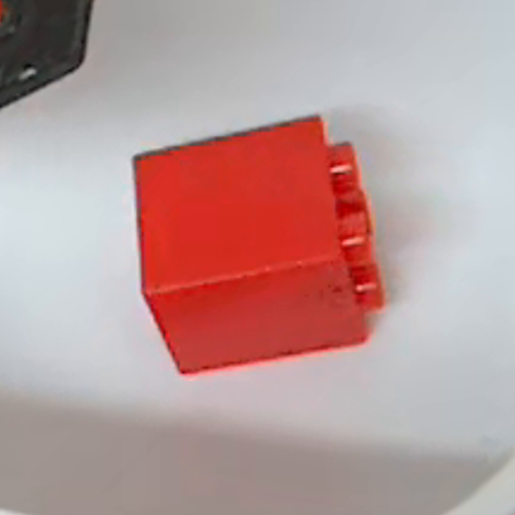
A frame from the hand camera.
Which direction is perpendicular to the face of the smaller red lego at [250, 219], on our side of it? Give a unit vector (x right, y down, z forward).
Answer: [-0.22, -0.52, -0.83]
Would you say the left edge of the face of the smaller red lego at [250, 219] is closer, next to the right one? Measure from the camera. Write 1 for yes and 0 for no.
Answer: 0
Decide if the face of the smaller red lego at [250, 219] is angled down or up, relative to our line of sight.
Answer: Up.
